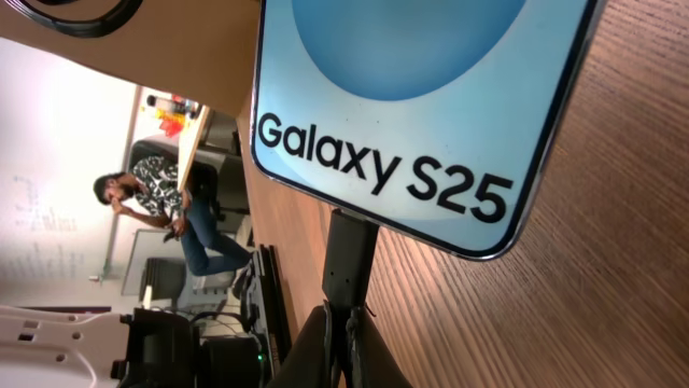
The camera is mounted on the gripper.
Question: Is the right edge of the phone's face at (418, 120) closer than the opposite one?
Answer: Yes

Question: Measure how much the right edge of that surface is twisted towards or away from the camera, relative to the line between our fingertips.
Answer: Towards the camera by 33 degrees

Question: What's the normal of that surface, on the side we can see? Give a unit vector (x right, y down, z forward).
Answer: [-0.54, 0.17, -0.82]

